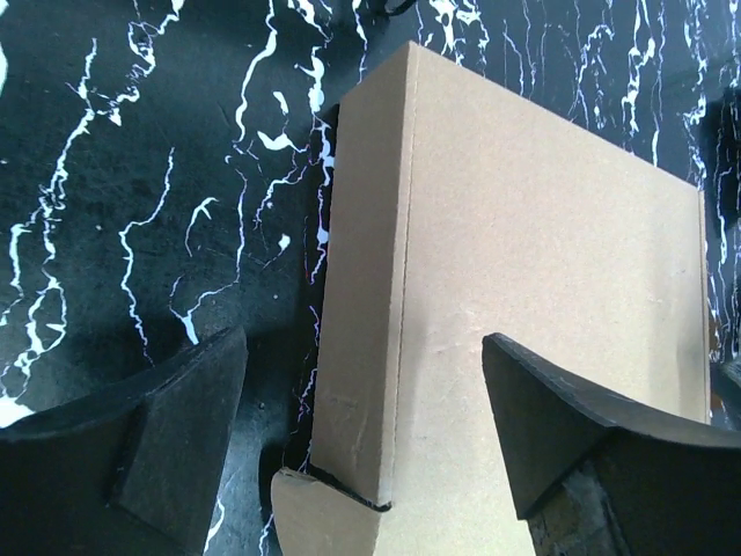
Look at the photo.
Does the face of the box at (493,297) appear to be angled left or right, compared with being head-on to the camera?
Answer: right
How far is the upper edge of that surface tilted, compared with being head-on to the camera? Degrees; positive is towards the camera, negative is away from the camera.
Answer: -3
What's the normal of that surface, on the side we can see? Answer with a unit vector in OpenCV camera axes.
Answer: x=0.52, y=-0.07, z=-0.85
